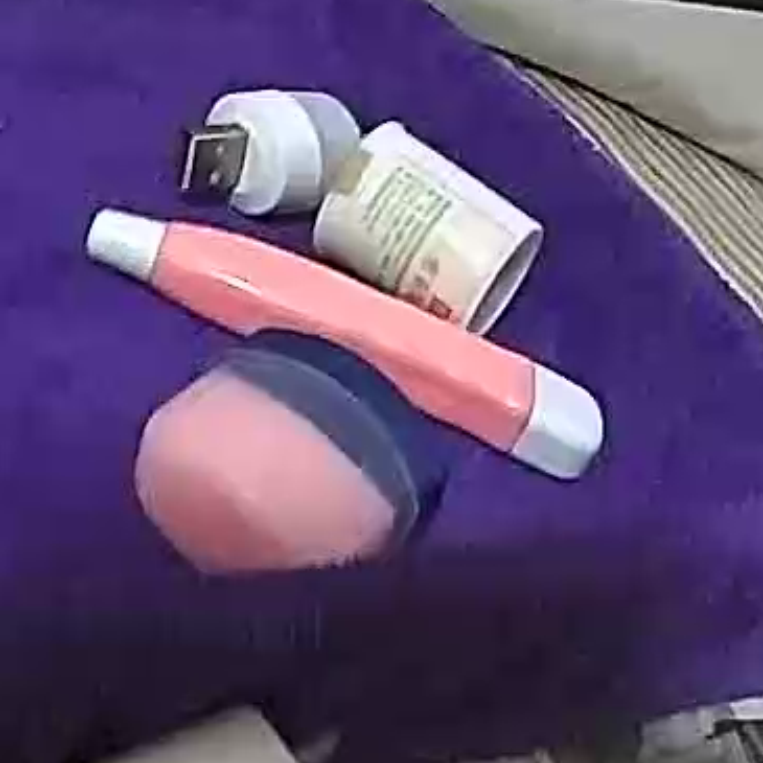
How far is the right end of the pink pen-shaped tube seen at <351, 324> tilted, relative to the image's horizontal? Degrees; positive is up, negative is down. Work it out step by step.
Ends: right <600, 445>; left <92, 225>
Result: -23

